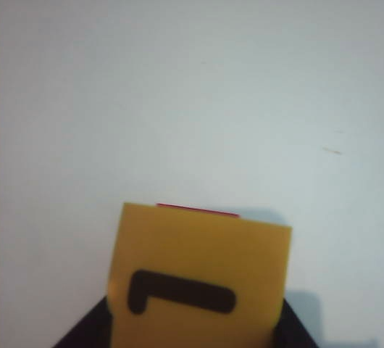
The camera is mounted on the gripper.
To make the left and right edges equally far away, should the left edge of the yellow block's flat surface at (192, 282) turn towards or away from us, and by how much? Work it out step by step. Normal (right, down, forward): x=-0.19, y=-0.31, z=-0.93
Result: turn it 11 deg towards us
